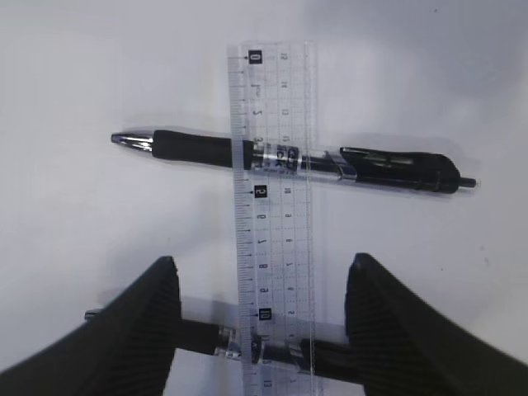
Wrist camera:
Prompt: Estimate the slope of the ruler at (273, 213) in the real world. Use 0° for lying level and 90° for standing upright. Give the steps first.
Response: Ends: lower (274, 395); upper (272, 43)
Axis, upper to lower (right, down, forward): [0.01, 0.98, 0.22]
Up: [0.08, 0.18, -0.98]
Result: 2 degrees.

